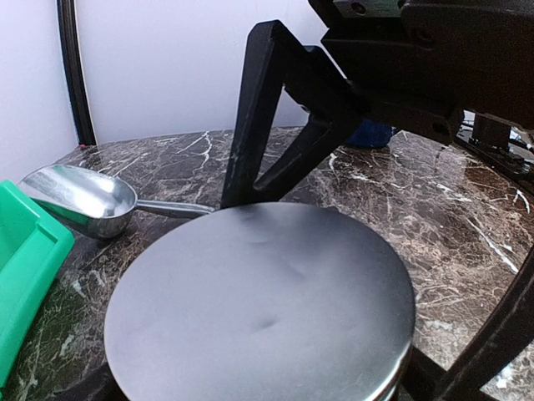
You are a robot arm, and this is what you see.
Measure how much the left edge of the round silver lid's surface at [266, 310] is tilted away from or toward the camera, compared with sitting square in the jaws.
away from the camera by 4 degrees
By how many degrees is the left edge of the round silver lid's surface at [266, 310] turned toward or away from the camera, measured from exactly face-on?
away from the camera by 6 degrees
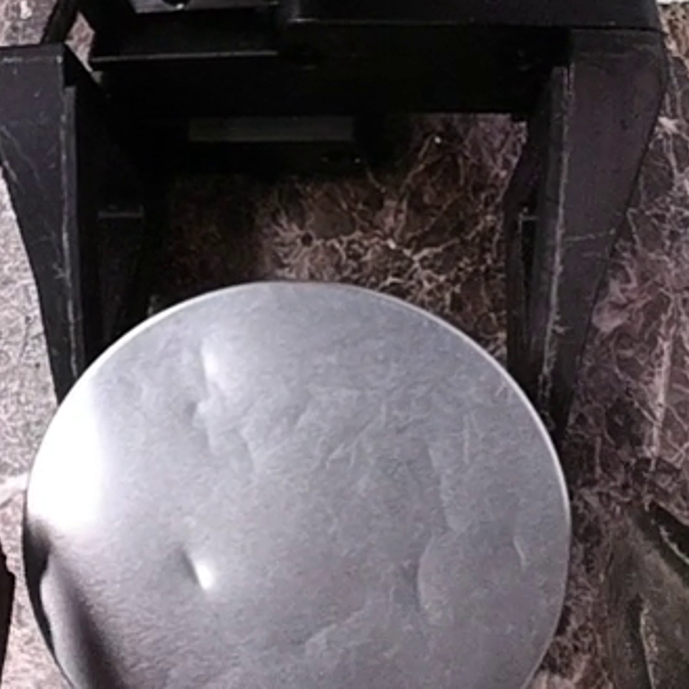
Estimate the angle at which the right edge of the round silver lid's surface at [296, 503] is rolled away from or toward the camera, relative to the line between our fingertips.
0 degrees
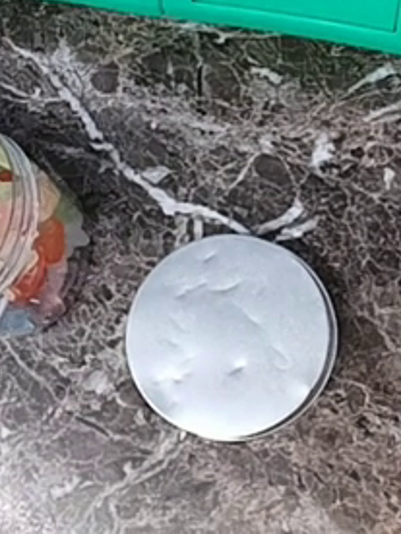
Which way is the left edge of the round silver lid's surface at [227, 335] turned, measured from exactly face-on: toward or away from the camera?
away from the camera
